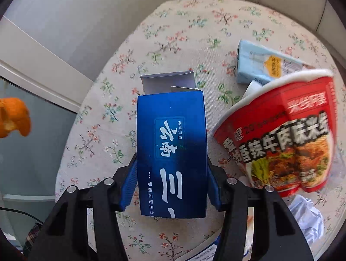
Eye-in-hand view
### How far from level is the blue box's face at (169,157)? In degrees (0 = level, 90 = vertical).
5 degrees.

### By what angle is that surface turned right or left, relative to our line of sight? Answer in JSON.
{"direction": "left", "degrees": 13}

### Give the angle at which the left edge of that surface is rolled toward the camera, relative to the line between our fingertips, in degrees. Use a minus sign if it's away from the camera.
-12

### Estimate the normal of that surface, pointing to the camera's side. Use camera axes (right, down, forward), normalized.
(-0.19, -0.13, -0.97)

